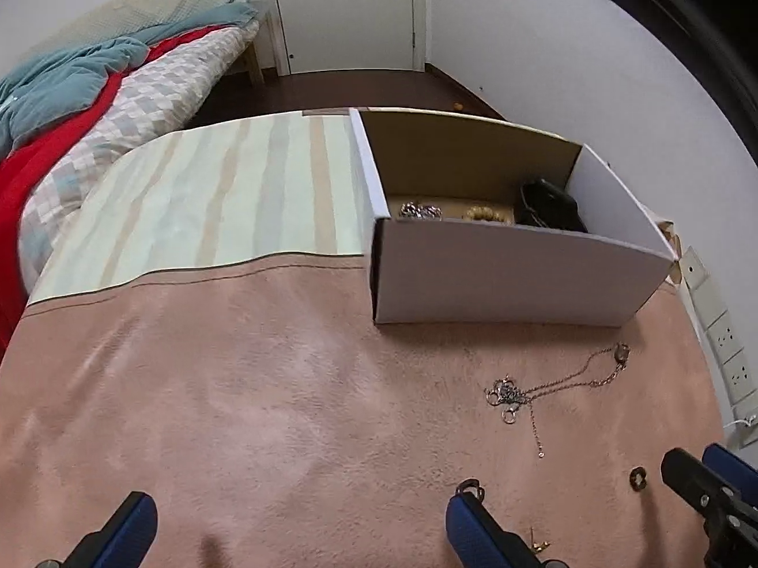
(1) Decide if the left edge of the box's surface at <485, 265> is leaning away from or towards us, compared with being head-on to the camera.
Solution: Towards.
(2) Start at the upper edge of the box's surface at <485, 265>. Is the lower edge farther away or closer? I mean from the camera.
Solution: Farther away.
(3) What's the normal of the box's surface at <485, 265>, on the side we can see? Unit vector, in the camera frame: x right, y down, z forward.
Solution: (0.11, 0.77, -0.63)
